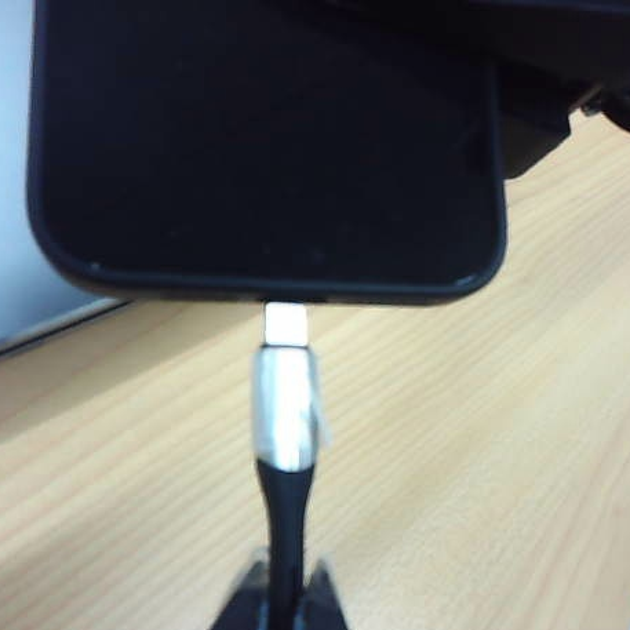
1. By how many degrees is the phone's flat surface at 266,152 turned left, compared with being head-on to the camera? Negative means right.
-10
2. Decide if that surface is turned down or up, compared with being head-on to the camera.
Up
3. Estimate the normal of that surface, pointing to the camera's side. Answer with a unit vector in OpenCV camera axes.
[0.21, -0.22, -0.95]
